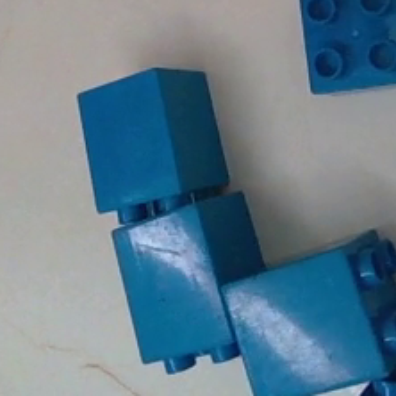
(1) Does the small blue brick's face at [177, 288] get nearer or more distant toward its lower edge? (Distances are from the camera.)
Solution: More distant.
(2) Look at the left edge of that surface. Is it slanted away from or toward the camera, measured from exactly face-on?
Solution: Away.
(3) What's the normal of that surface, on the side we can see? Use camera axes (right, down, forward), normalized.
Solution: x=-0.49, y=0.11, z=-0.86
